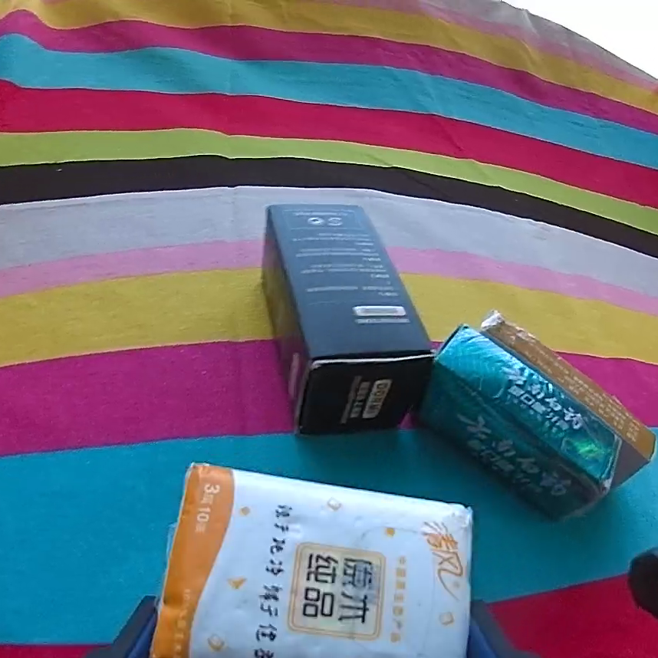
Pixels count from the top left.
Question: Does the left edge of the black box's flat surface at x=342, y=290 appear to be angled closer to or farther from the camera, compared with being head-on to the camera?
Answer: closer

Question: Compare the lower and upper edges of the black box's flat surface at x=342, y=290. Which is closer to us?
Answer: lower

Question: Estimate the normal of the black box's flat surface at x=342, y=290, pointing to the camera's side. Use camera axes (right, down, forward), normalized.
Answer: x=0.13, y=-0.69, z=-0.72

